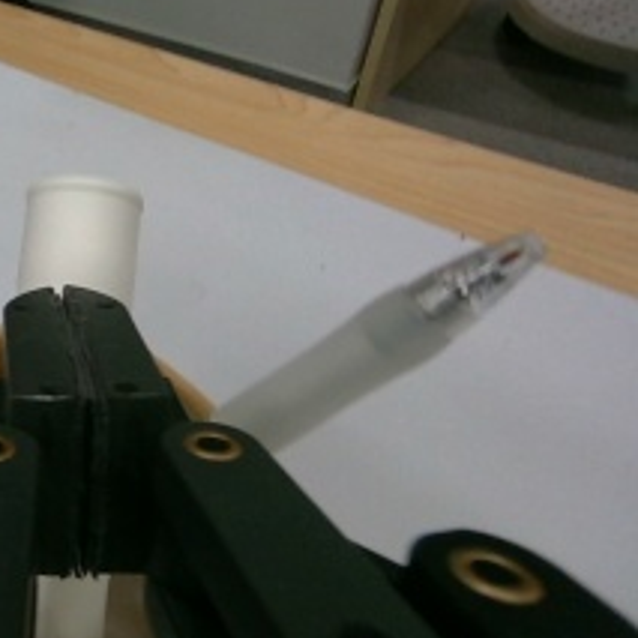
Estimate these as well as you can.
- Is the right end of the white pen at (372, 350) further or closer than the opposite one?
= Closer
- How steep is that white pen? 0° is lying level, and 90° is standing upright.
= 48°
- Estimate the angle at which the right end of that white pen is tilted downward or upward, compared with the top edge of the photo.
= Up by 33°
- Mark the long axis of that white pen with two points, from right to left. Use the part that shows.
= (540, 240) and (232, 442)
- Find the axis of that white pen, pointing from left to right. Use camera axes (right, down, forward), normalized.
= (0.76, -0.60, -0.25)
